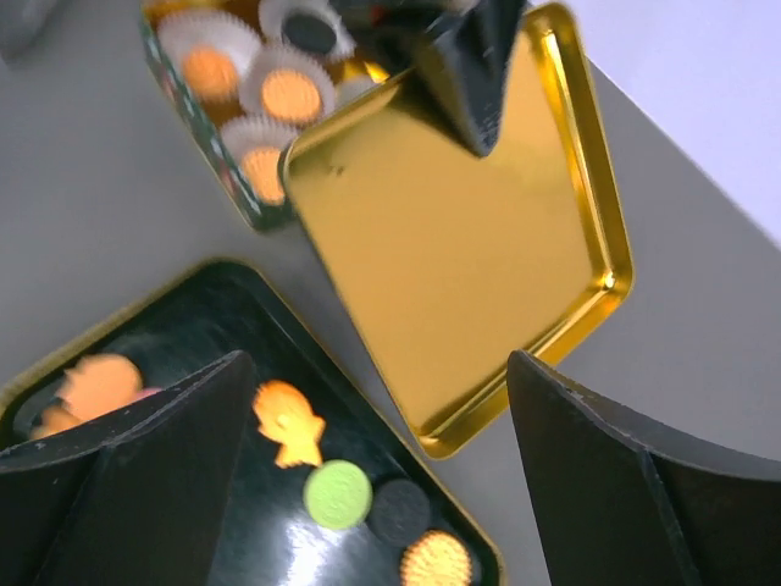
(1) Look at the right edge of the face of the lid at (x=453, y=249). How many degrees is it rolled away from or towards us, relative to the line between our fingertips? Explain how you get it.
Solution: Normal (right, down, forward): [0.51, 0.23, -0.83]
Line between the fingertips: [1.00, 0.01, 0.01]
Result: Away from us by 30 deg
